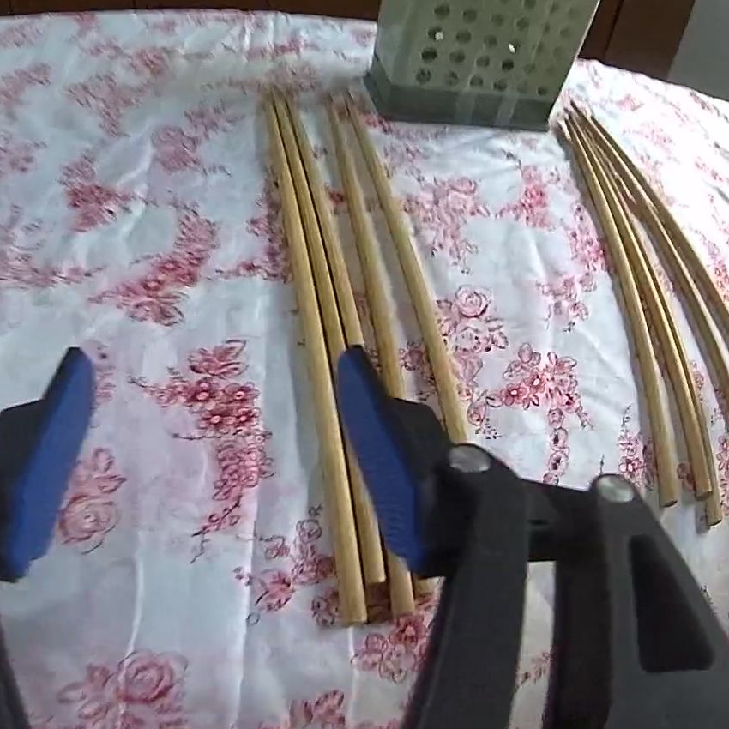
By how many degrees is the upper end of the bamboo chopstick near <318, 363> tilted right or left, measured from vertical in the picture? 9 deg left
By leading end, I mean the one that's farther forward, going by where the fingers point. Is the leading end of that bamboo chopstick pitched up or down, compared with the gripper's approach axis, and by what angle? 30 deg up
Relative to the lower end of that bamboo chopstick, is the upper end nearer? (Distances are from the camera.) no
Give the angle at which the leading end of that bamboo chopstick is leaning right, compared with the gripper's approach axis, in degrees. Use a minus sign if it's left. -2
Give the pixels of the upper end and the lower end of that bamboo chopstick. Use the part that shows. <267, 99> and <354, 624>
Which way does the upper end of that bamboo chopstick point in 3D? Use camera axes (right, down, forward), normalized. x=-0.20, y=-0.86, z=0.46
